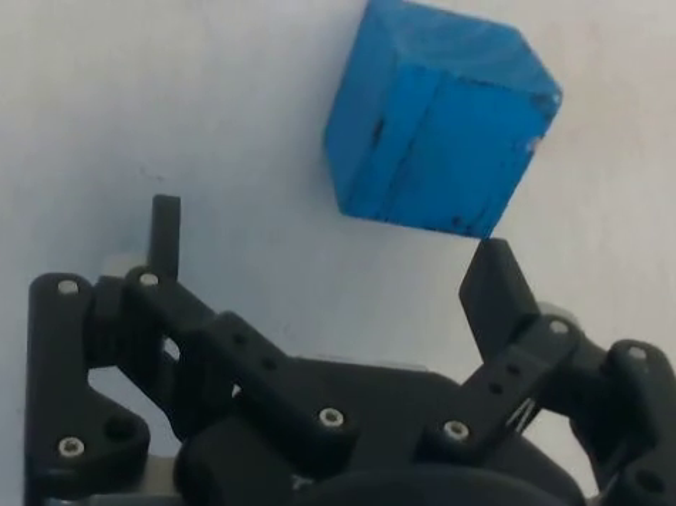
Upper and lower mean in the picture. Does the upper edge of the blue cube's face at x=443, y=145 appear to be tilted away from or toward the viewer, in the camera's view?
toward
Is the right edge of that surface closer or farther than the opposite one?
farther
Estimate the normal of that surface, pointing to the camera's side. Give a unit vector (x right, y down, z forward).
x=0.12, y=0.59, z=-0.80
